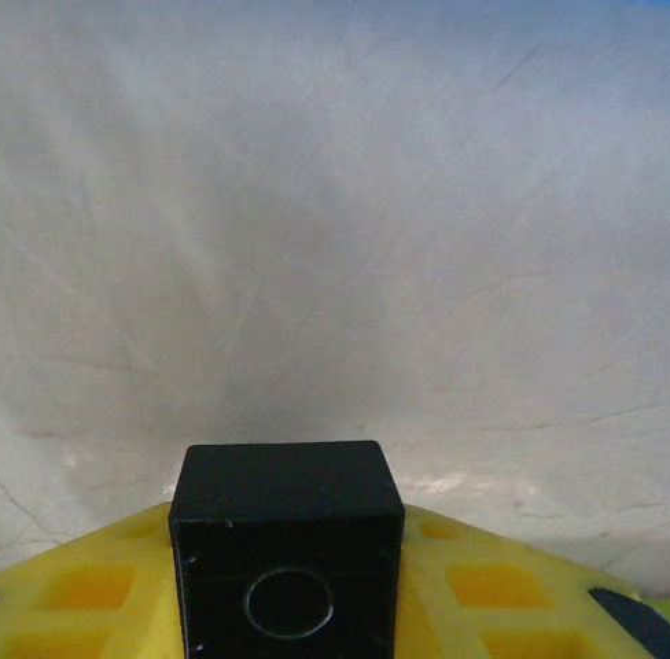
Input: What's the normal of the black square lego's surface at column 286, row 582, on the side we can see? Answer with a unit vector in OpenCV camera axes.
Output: [0.12, 0.27, -0.96]
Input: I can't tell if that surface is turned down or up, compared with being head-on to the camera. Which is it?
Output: Down.
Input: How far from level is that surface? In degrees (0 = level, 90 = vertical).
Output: 3 degrees.
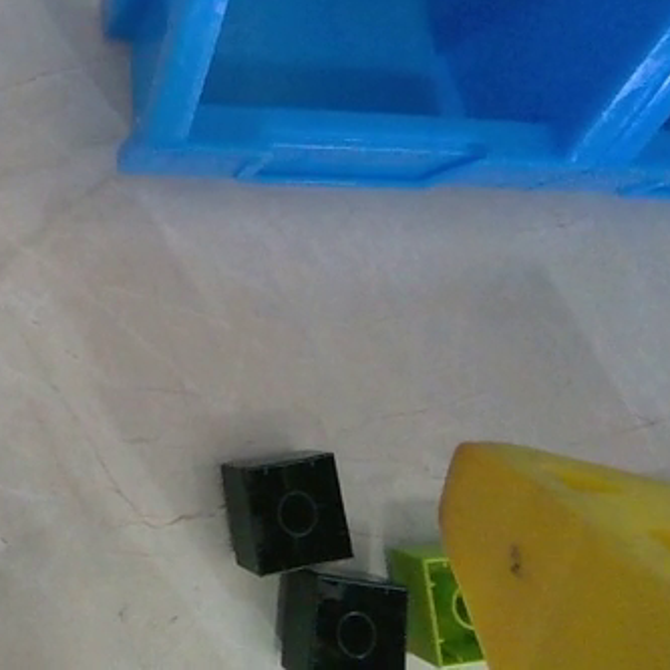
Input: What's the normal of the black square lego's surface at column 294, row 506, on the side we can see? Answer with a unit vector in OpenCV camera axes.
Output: [0.44, -0.10, -0.89]
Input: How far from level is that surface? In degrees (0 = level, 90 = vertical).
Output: 3 degrees.
